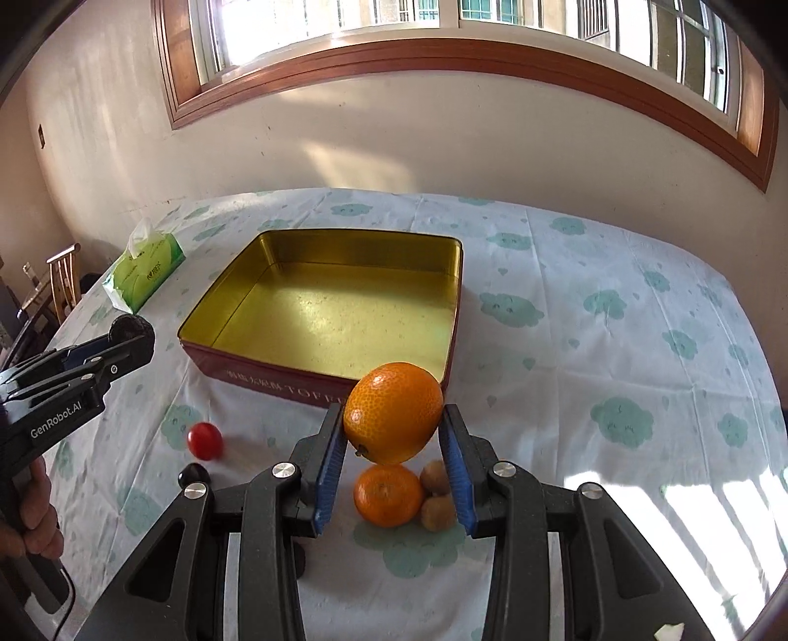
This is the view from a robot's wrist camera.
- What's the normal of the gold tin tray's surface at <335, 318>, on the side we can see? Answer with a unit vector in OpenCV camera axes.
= x=-0.06, y=-0.68, z=-0.73
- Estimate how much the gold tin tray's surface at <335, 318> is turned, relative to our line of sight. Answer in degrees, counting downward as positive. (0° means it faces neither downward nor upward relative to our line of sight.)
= -44
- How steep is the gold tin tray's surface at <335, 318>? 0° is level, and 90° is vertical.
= 0 deg
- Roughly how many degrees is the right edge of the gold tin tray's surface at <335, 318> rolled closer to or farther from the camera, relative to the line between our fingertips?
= Closer by 4 deg
